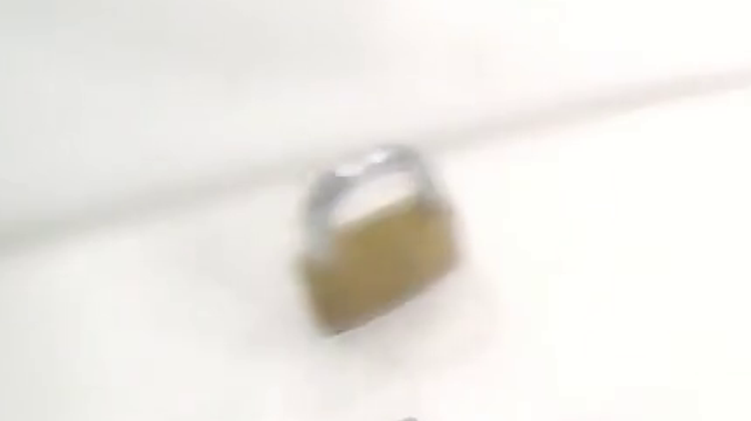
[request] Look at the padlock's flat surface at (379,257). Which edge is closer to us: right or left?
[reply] left
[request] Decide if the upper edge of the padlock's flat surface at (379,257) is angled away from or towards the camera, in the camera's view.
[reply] towards
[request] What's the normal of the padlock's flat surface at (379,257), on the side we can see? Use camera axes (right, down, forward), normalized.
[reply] [0.50, 0.67, -0.56]
